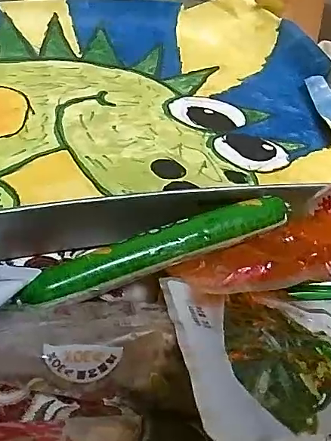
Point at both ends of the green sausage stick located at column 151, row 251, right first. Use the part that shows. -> column 287, row 205 and column 16, row 302
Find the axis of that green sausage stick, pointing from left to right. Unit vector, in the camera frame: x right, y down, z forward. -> x=0.86, y=-0.31, z=0.41
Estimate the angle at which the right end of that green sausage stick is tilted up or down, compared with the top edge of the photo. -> Up by 20 deg.
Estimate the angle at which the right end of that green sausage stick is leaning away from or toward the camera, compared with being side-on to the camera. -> Away by 23 deg.
